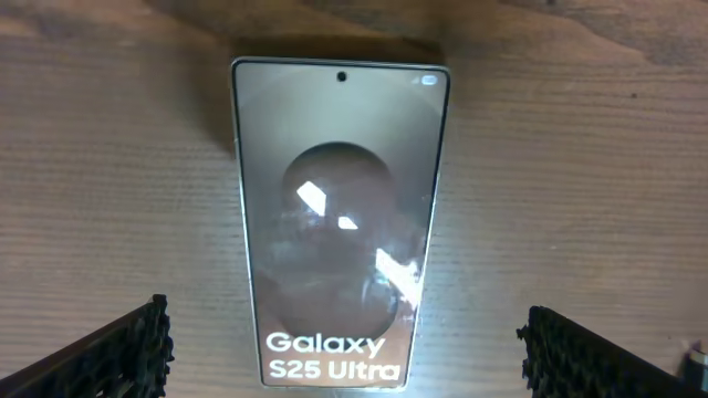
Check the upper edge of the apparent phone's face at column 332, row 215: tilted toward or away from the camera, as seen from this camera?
Toward the camera.
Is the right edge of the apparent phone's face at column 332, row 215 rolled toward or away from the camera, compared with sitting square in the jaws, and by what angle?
Away from the camera by 2°.
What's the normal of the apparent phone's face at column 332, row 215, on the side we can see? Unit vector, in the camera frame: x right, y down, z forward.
[0.03, 0.41, -0.91]
